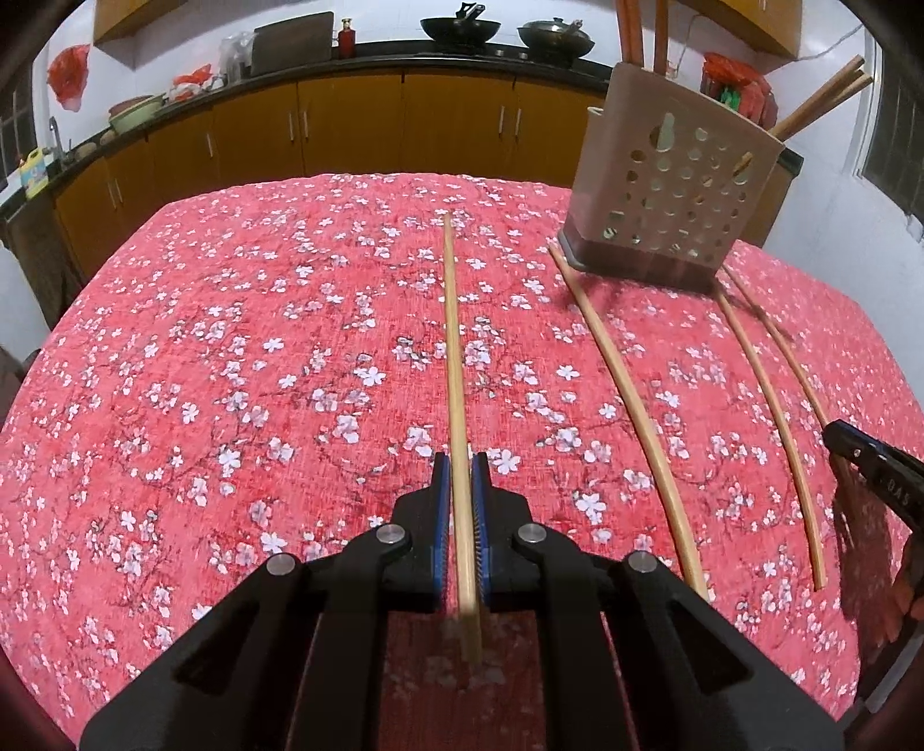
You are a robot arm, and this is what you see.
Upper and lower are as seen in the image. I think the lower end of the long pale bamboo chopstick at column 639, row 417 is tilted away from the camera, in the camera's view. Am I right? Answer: no
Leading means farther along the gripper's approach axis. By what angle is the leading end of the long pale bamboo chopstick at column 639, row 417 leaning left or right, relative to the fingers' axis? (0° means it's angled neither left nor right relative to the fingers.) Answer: 9 deg left
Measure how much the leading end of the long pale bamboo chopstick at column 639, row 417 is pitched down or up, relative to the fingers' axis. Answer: 36 deg up
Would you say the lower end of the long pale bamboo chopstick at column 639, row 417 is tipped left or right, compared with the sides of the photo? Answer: right
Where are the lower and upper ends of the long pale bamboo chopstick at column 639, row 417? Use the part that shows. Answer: column 700, row 600 and column 549, row 244
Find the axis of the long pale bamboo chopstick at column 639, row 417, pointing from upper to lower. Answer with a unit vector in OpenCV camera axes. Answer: (0.13, 0.78, -0.62)
